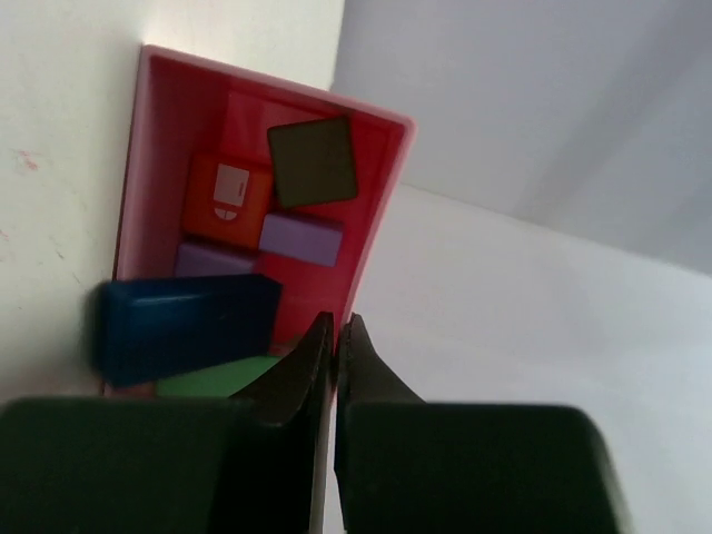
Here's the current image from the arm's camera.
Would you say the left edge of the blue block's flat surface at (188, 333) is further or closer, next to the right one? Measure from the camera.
closer
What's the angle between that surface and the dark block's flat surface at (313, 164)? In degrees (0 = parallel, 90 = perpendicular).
49°
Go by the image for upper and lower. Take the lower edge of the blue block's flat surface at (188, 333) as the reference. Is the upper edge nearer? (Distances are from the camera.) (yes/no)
yes
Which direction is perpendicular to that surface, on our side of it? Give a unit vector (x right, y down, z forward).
[0.69, 0.35, -0.63]
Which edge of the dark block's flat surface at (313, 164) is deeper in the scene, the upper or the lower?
lower
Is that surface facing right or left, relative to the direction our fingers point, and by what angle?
5° left
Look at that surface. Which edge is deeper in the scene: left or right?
left
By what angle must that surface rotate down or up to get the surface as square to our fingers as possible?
turn it 28° down
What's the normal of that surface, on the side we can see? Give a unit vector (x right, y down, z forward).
[-0.08, 0.37, -0.93]
